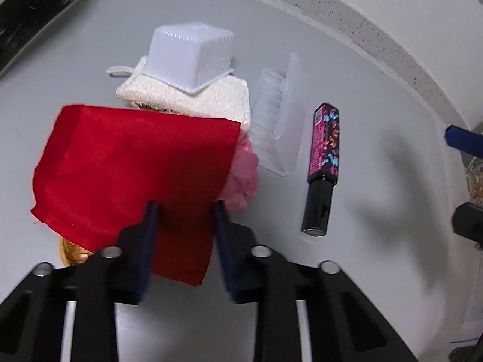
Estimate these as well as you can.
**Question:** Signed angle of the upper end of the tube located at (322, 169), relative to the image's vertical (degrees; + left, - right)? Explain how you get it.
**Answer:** Ends: upper (326, 102); lower (311, 235)
Result: -6

